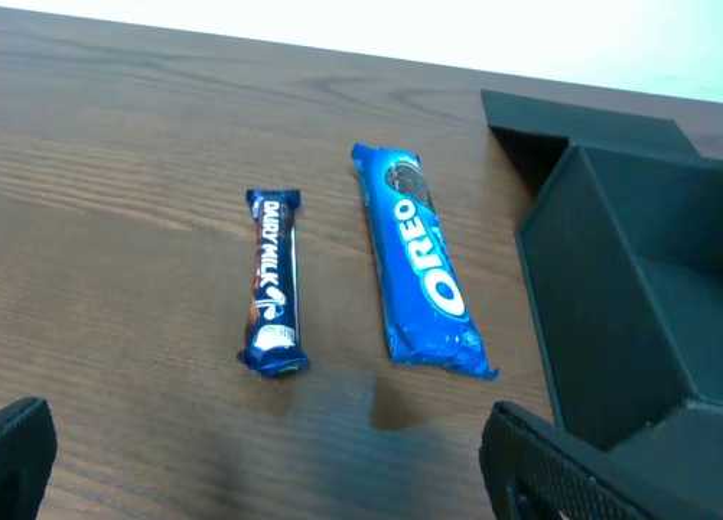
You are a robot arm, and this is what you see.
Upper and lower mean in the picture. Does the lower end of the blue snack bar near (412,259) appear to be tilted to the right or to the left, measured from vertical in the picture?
To the right.
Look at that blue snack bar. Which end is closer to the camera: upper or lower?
The lower end.
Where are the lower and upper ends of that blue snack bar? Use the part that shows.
(443,388) and (382,135)
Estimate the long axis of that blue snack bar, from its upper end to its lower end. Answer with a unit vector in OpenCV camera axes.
[0.12, 0.78, -0.62]
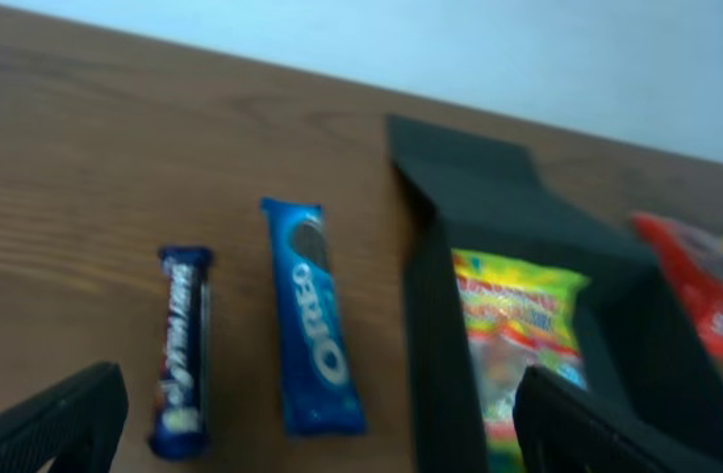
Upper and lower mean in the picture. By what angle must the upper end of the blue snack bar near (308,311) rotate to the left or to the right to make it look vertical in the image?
Turn it 7° to the right.
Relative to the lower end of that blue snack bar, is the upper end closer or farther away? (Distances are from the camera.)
Farther away.
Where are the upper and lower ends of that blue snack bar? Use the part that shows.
(294,194) and (323,439)
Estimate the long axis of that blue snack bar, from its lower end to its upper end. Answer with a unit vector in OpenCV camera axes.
[-0.17, -0.83, 0.53]
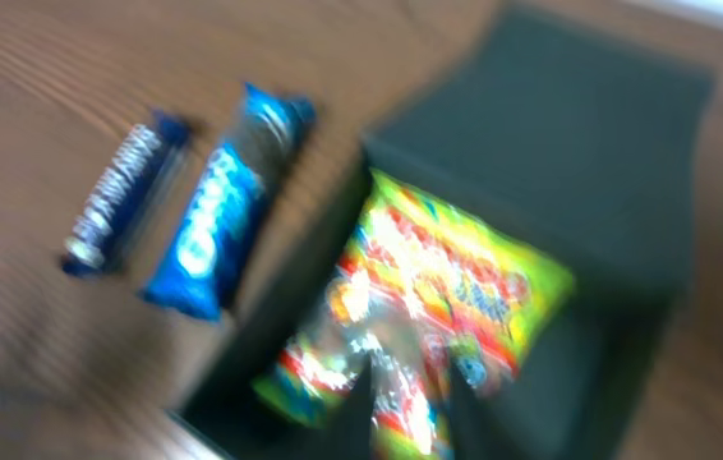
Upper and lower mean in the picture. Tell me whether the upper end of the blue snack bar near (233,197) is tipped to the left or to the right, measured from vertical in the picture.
To the right.
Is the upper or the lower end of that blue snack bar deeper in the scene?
The upper end.
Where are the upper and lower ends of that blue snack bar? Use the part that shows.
(286,88) and (179,312)
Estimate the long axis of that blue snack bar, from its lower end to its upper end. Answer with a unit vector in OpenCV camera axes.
[0.34, -0.91, 0.23]
